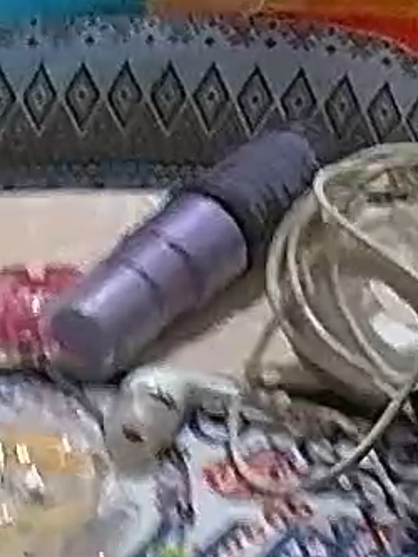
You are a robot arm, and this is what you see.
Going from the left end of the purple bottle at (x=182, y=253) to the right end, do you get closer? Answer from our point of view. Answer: no
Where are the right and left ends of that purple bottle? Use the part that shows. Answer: (x=313, y=138) and (x=57, y=376)
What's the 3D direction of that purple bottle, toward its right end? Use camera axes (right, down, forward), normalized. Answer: [0.59, -0.60, 0.54]
